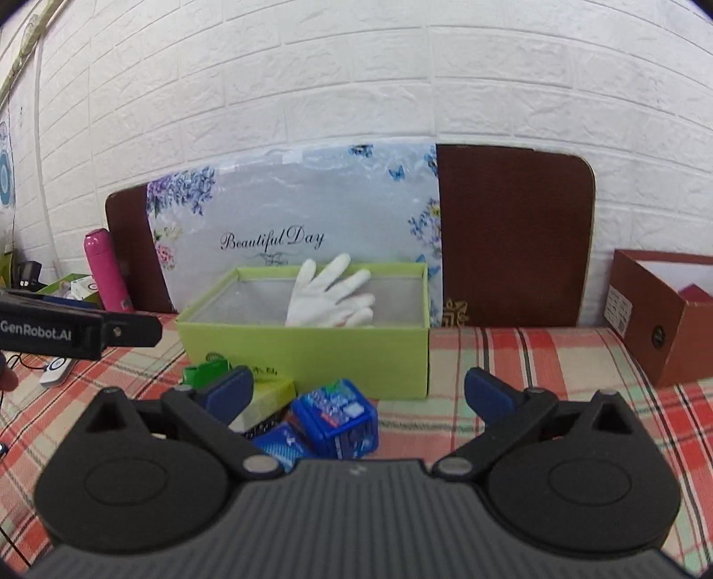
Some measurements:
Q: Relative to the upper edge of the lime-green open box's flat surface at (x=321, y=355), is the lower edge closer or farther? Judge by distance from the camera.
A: farther
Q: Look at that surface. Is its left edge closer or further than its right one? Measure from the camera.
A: further
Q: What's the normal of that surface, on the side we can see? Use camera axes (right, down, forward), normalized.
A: (-0.17, 0.46, -0.87)
